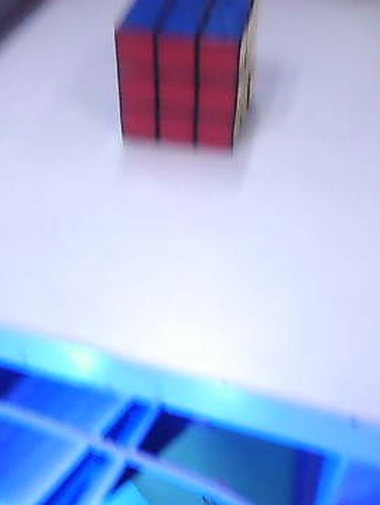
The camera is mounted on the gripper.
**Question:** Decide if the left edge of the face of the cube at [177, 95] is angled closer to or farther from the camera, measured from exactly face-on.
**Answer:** farther

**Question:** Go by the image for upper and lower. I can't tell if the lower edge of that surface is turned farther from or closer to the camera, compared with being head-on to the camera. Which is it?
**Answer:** farther

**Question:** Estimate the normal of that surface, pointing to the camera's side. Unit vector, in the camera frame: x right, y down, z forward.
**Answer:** x=-0.20, y=0.65, z=-0.73

